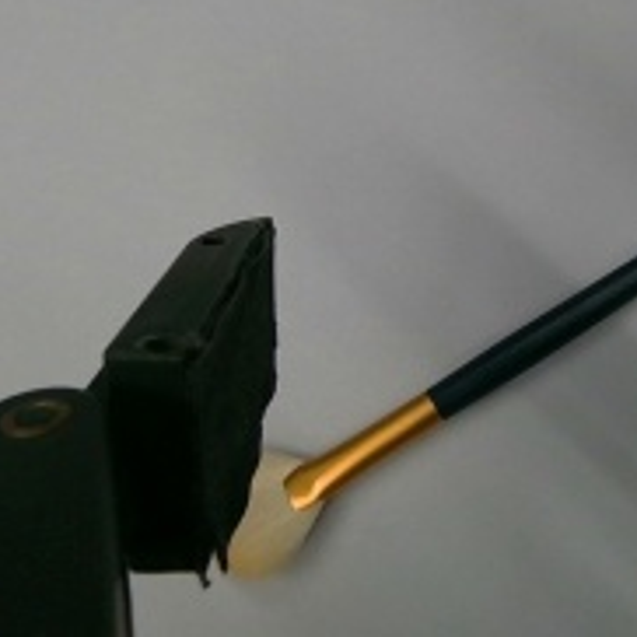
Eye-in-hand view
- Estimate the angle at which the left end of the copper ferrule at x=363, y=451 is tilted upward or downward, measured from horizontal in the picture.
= Down by 32°
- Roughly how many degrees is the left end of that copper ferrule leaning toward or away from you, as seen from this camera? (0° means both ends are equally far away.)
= Away by 12°
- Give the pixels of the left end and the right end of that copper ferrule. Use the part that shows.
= x=288, y=498 and x=434, y=406
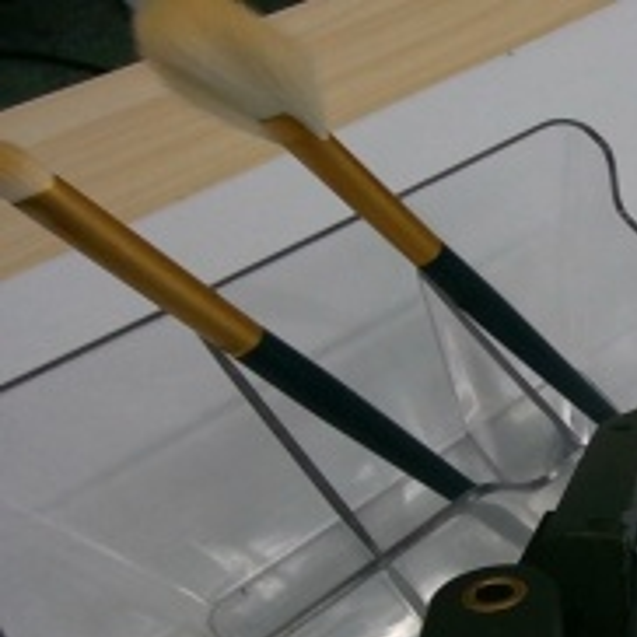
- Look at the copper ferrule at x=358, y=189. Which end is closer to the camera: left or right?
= Left
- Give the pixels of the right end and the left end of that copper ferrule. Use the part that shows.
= x=432, y=256 and x=275, y=113
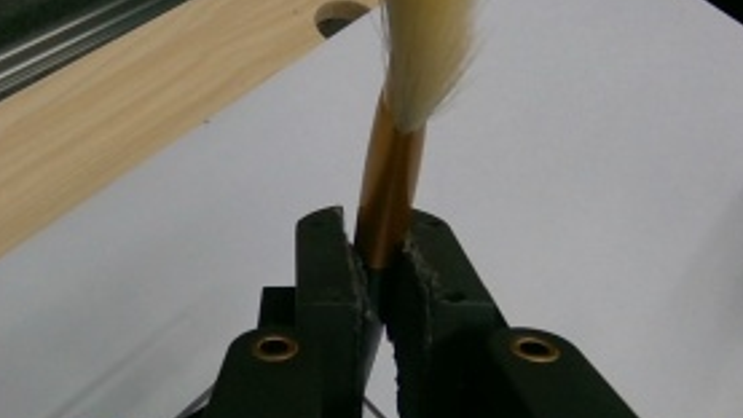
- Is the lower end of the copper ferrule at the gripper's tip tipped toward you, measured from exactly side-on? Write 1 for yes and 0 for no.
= 0
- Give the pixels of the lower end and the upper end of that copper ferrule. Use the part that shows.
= x=377, y=269 and x=403, y=98
